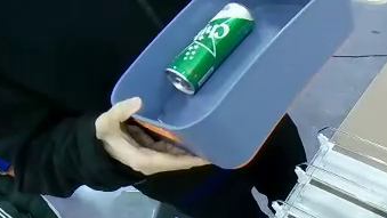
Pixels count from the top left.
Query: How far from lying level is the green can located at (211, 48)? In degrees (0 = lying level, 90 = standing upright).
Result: 0°
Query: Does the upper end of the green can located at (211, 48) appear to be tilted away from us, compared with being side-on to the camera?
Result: yes
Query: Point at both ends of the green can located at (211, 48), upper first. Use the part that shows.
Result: (248, 11) and (175, 87)
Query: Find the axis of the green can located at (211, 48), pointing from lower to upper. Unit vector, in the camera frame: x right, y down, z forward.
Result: [0.62, -0.75, 0.24]
